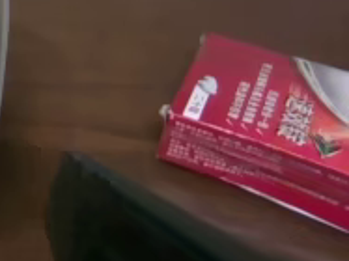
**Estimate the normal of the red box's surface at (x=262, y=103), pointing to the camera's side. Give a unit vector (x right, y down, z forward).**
[0.19, -0.72, -0.67]

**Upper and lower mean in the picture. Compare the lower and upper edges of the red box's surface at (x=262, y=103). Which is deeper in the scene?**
upper

